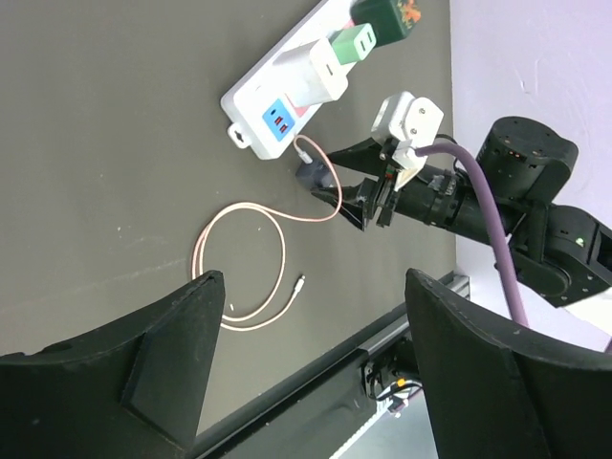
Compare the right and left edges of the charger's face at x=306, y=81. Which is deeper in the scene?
the left edge
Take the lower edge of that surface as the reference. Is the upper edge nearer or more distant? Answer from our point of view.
nearer
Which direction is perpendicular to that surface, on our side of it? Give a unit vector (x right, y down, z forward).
x=-0.50, y=0.77, z=-0.39
